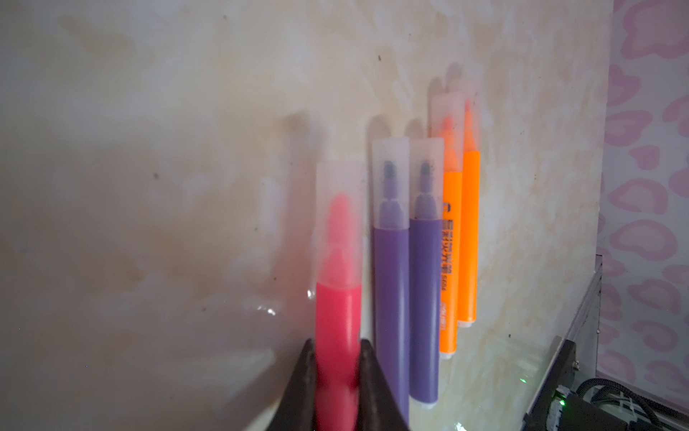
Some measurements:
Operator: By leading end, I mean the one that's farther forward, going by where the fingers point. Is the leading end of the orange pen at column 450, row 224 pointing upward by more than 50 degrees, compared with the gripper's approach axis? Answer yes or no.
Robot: Yes.
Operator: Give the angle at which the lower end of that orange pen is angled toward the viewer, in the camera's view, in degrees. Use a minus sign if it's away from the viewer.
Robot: -9
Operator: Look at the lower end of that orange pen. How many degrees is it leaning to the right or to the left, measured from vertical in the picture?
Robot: 1 degree left.
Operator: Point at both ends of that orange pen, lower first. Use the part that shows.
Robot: column 448, row 359 and column 452, row 92
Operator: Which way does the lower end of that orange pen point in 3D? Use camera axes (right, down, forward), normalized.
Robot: (0.02, 1.00, 0.10)
